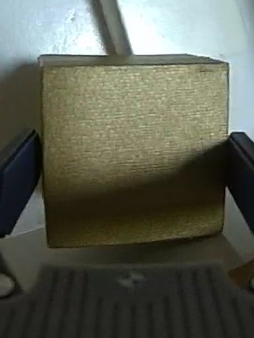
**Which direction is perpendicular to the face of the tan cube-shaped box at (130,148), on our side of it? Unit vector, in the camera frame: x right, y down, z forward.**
[0.15, 0.27, -0.95]

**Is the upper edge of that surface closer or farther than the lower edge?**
closer

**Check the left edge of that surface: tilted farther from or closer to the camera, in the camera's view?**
closer

